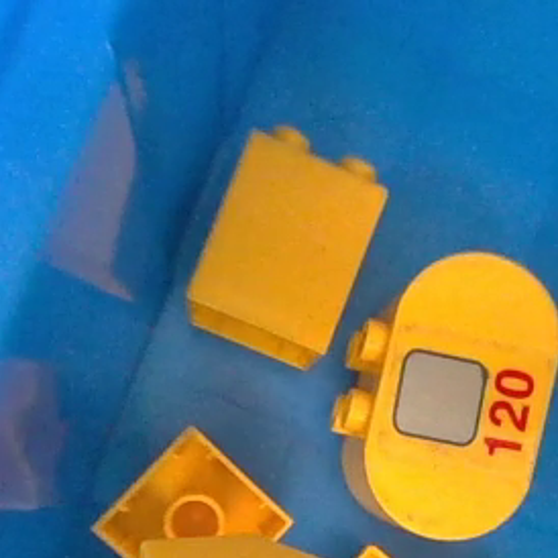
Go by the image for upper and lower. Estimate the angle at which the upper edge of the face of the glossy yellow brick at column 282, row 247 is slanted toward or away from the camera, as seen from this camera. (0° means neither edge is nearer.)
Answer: Away by 14°.
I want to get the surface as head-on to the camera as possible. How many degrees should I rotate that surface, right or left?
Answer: Turn it left by 6°.
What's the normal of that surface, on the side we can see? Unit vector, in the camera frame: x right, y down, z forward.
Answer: [0.09, -0.21, -0.97]
